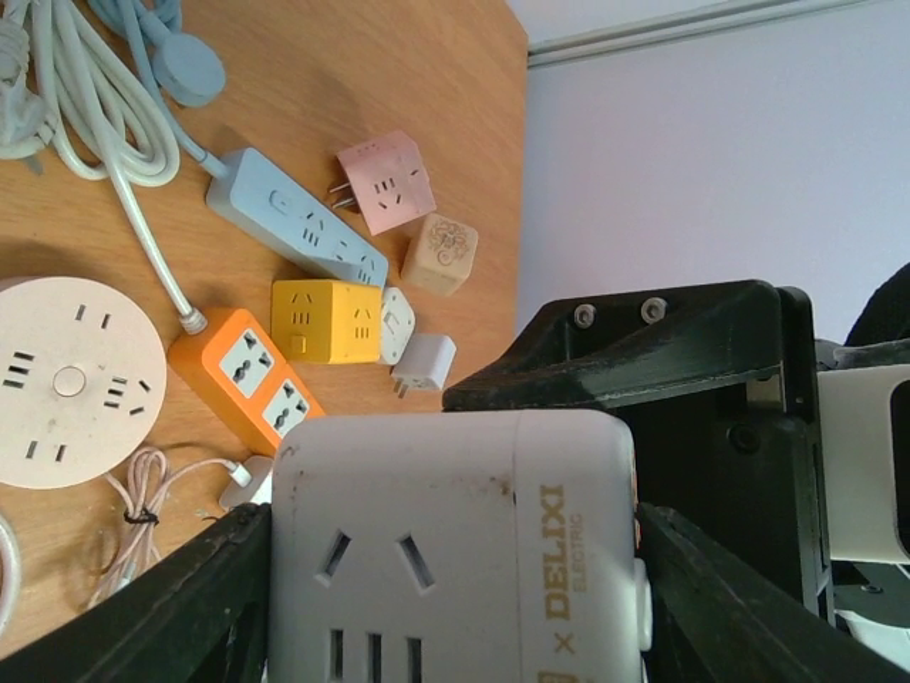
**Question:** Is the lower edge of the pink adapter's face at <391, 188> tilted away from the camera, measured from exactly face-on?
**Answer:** yes

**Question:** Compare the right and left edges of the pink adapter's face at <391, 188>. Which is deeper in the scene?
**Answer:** right

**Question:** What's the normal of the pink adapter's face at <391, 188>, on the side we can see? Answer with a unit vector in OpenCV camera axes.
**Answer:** (0.32, 0.54, -0.78)

